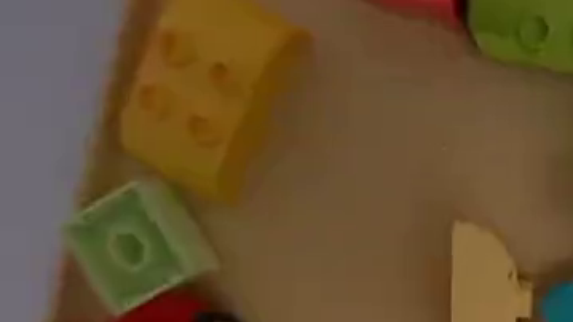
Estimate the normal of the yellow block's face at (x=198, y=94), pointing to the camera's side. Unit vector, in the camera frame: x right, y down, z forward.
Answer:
(-0.32, -0.02, -0.95)
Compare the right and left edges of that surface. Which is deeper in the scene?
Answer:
the left edge
